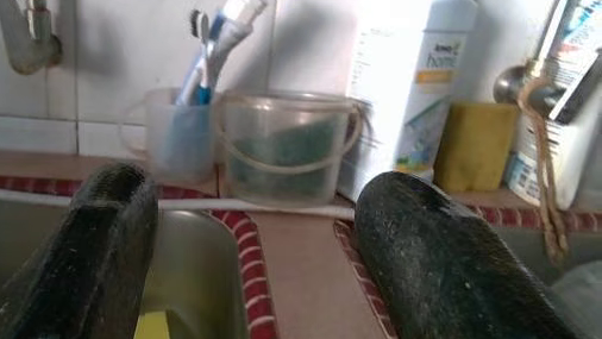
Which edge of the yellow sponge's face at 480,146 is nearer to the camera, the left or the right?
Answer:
left
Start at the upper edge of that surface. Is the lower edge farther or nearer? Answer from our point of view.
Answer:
farther
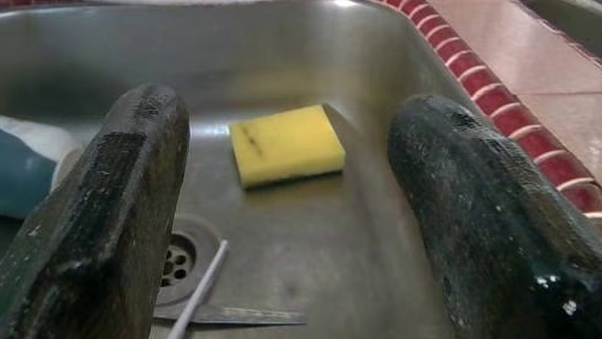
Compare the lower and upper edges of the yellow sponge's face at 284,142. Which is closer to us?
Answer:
lower
